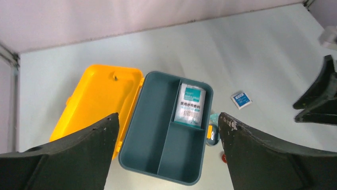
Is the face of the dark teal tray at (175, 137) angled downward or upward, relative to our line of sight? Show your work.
Normal (right, down, forward): (0.02, -0.40, -0.92)
Result: up
